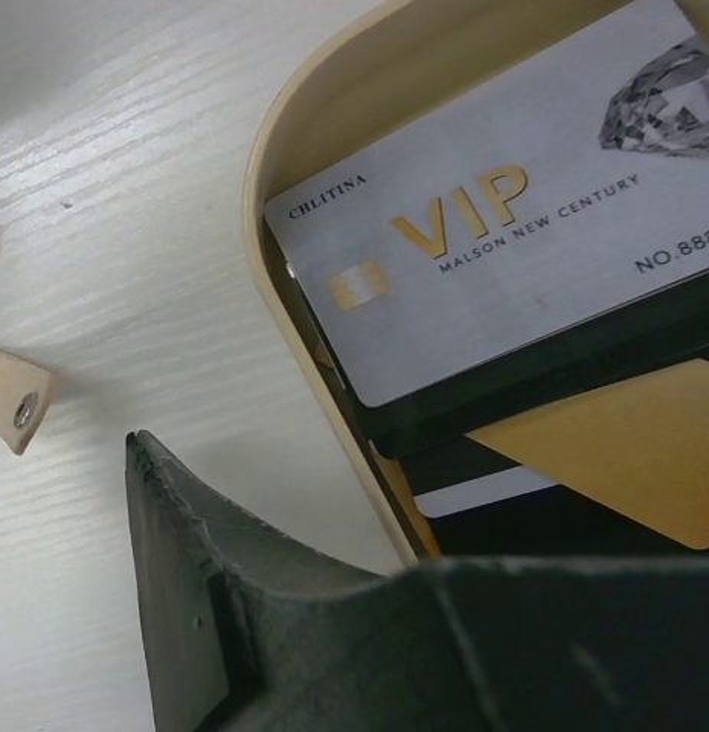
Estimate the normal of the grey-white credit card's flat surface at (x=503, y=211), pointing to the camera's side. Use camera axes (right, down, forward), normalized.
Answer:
(0.06, -0.01, -1.00)
